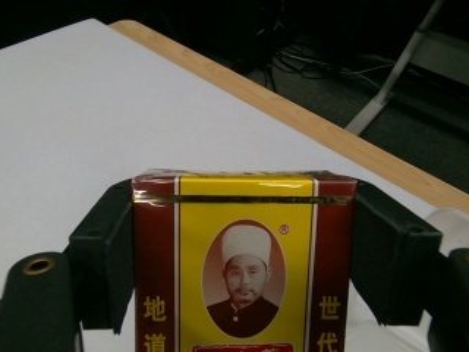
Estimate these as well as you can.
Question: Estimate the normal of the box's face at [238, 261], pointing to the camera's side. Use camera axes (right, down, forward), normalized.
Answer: x=0.10, y=0.10, z=-0.99

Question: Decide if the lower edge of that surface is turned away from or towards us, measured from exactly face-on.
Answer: away from us

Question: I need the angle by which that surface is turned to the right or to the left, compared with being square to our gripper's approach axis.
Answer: 1 degree to the right

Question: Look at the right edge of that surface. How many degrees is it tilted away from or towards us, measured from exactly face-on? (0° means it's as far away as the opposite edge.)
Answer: 7 degrees away from us

